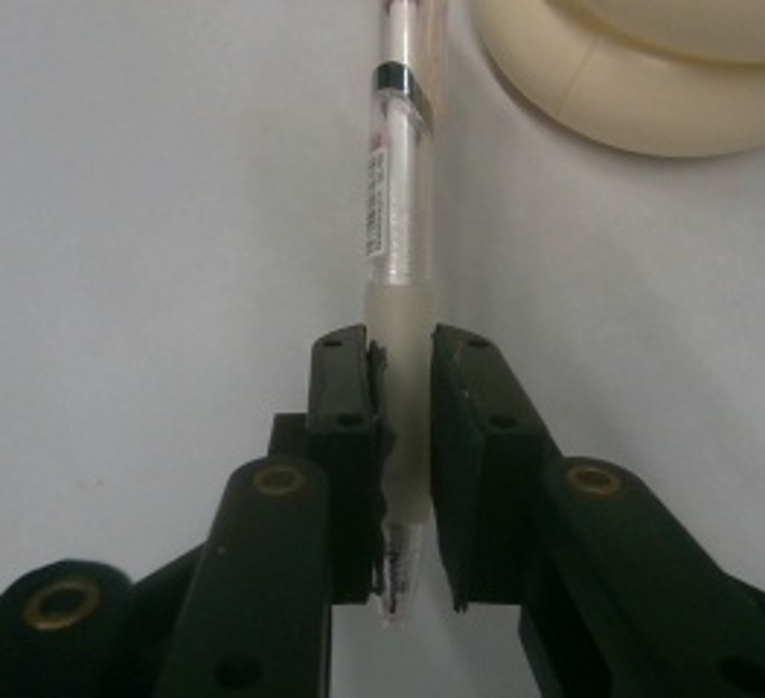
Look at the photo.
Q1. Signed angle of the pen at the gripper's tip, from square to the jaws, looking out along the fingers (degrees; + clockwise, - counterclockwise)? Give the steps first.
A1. Ends: upper (397, 0); lower (409, 624)
Axis, lower to upper (right, down, forward): [-0.01, -0.99, 0.12]
Fingers: [-0.07, -0.31, 0.95]
Result: -1

